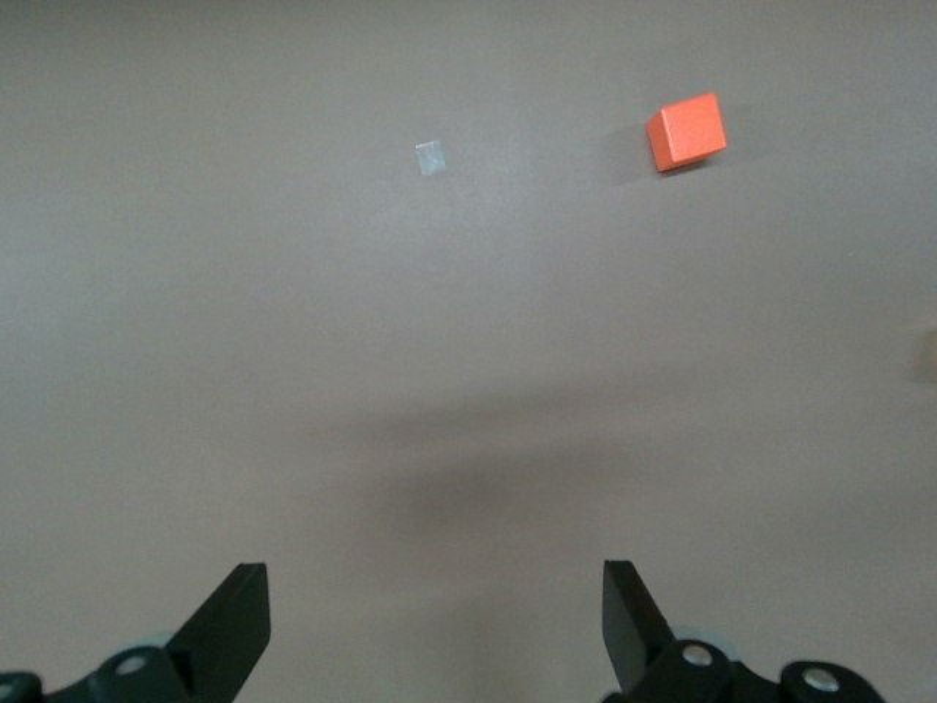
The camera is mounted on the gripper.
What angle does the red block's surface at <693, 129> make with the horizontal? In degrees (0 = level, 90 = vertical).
3°
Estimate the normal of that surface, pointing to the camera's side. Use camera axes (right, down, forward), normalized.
(-0.08, 0.15, -0.99)
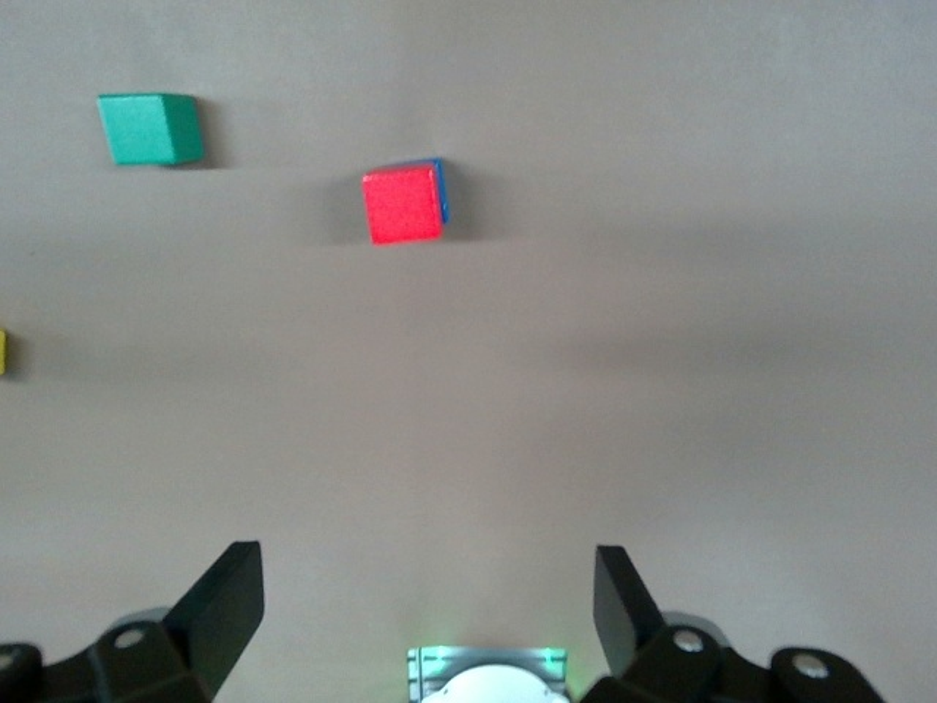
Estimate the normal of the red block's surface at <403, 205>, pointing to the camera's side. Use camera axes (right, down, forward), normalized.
(-0.01, 0.37, -0.93)
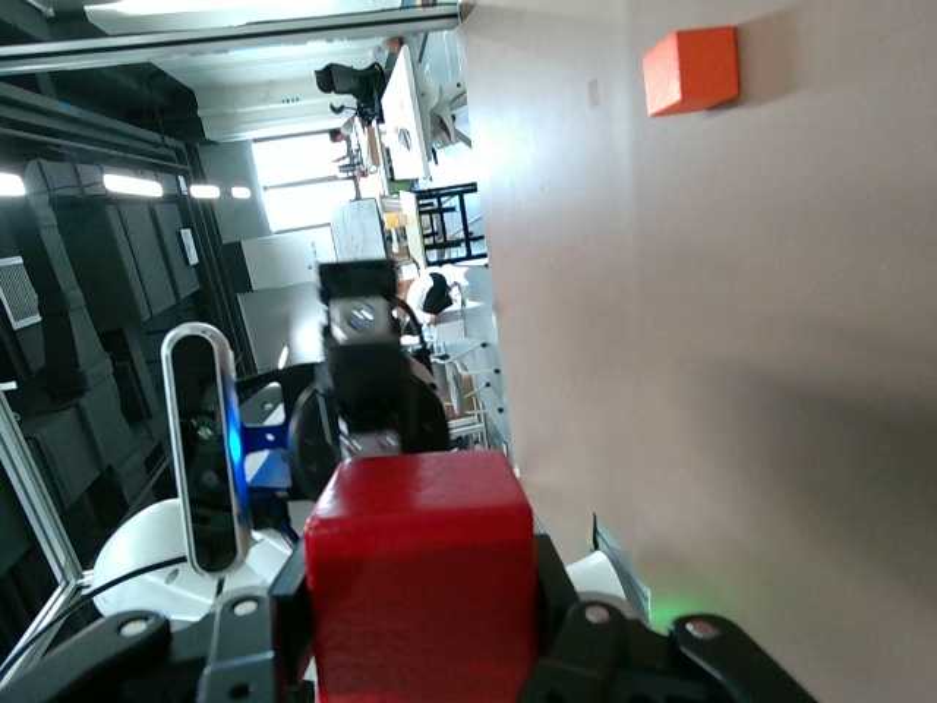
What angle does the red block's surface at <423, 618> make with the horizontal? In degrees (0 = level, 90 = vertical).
81°
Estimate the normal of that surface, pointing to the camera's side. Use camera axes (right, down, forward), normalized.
(0.02, 0.13, -0.99)
